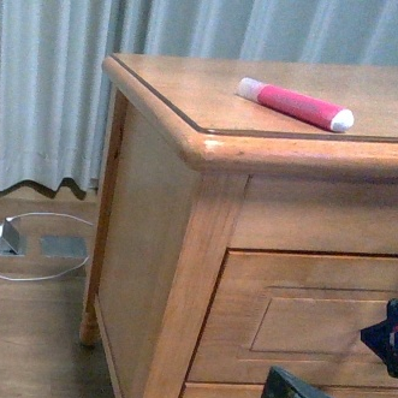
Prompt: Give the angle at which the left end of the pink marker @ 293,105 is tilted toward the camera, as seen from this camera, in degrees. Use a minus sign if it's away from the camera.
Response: -53

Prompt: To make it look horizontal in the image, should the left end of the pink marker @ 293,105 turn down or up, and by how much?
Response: Turn it down by 20 degrees

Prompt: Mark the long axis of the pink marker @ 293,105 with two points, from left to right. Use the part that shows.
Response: 239,85 and 352,125

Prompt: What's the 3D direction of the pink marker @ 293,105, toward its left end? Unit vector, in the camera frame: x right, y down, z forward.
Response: [-0.43, -0.39, 0.81]

